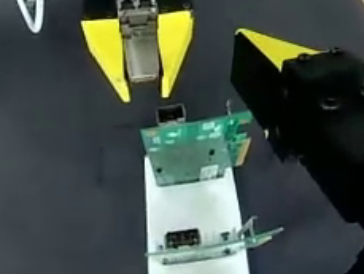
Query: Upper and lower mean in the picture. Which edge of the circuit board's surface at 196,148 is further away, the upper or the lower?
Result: The lower edge.
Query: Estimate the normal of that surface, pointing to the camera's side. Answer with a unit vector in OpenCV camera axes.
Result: (0.14, 0.89, -0.43)
